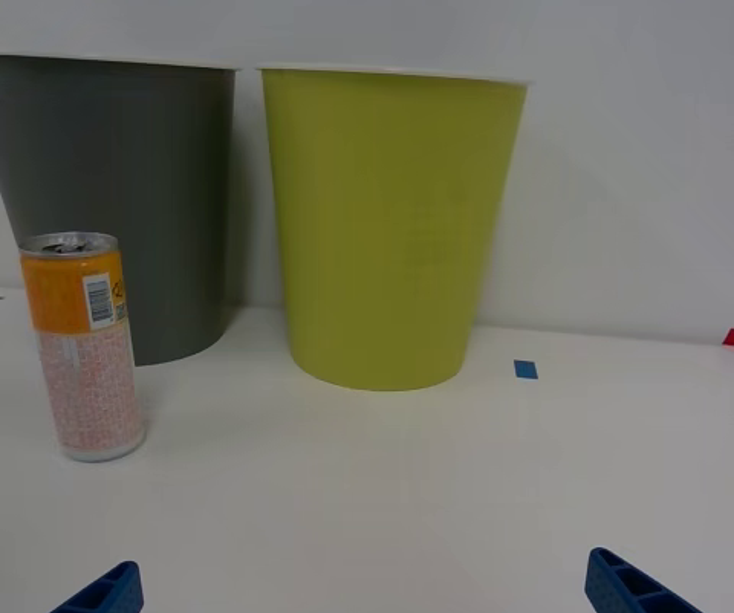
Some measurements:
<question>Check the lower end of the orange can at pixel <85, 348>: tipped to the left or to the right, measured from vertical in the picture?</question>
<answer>Right</answer>
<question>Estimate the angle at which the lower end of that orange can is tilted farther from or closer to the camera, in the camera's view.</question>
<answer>23° farther</answer>
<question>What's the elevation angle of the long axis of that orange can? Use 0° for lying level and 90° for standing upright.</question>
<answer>89°</answer>
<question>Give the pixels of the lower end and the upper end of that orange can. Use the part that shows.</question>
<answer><104, 459> and <66, 233></answer>
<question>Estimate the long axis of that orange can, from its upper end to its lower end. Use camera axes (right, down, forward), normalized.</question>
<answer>[-0.06, 0.94, 0.33]</answer>
